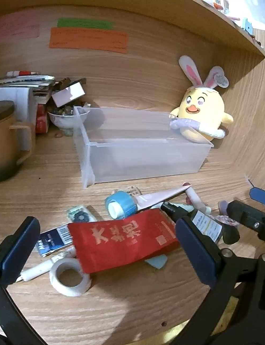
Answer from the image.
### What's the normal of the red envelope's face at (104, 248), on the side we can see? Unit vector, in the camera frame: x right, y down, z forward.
x=0.42, y=-0.81, z=-0.40

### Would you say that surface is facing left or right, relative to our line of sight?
right

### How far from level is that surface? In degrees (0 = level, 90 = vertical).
16 degrees

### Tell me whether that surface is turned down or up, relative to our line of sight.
up

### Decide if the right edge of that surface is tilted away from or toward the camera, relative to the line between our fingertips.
away

